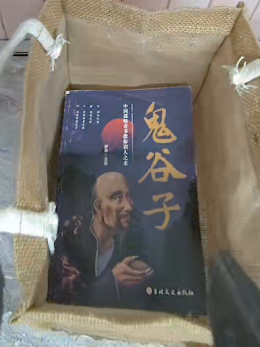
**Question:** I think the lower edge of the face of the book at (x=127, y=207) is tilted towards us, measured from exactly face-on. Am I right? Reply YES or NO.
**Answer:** YES

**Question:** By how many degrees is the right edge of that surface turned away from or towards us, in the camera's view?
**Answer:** 0 deg

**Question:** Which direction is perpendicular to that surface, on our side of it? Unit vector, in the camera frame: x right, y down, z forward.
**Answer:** (0.01, -0.27, -0.96)

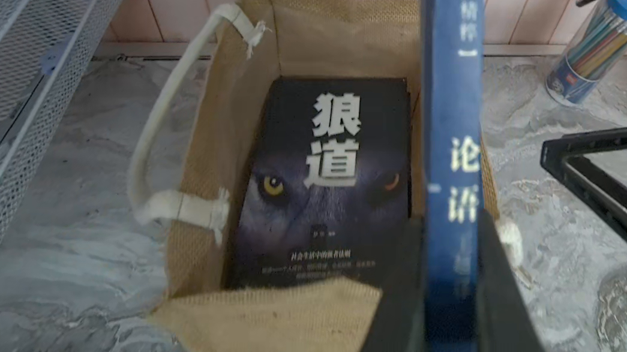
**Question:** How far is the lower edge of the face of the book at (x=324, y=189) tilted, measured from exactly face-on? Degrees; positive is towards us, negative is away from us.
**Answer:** 20

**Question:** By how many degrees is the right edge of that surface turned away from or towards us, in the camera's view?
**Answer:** 8 deg towards

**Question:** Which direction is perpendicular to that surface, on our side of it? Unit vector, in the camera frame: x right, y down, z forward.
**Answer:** (-0.14, -0.36, -0.92)

